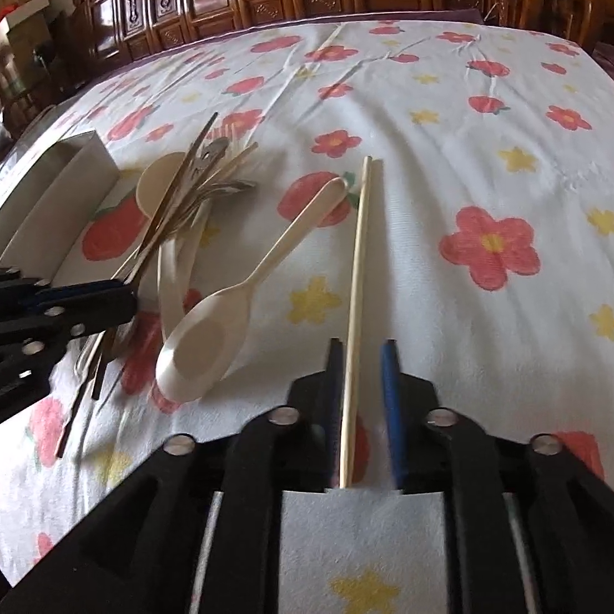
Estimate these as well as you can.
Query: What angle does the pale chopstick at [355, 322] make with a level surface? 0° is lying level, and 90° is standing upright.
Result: 0 degrees
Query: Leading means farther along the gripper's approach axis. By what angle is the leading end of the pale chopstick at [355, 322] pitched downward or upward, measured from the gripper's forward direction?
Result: up by 40 degrees
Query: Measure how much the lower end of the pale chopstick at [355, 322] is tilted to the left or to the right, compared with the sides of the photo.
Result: left by 4 degrees
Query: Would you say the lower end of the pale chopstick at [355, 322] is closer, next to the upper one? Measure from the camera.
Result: yep
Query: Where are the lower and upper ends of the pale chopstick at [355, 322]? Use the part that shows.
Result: [345, 488] and [366, 156]
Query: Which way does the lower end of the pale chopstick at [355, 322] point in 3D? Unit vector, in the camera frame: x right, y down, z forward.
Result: (-0.13, 0.87, -0.47)
